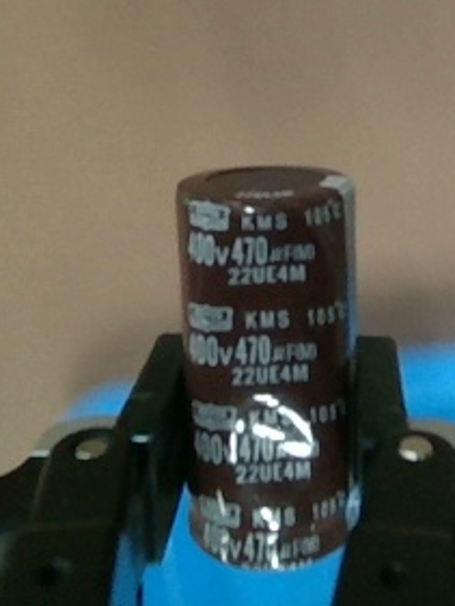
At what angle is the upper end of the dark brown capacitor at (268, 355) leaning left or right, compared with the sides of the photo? 0 degrees.
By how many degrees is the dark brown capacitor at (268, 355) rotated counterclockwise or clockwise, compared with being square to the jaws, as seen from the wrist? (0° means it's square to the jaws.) Clockwise by 1 degree.
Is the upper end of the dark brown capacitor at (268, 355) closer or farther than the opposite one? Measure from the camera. Closer.
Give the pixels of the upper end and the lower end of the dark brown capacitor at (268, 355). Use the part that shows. (268, 167) and (267, 569)
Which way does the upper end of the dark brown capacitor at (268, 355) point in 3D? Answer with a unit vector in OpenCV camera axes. x=-0.01, y=-0.97, z=-0.26
